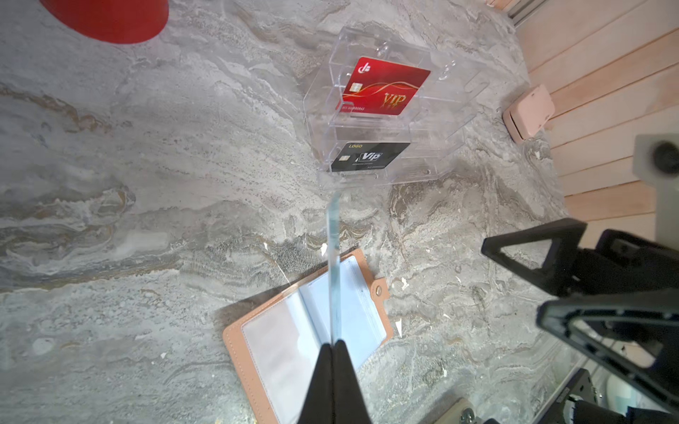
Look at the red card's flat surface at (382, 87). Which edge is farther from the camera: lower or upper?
The lower edge.
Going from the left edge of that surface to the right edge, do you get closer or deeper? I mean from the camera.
Deeper.
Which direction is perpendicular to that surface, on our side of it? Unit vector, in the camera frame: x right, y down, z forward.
x=0.32, y=0.88, z=-0.34
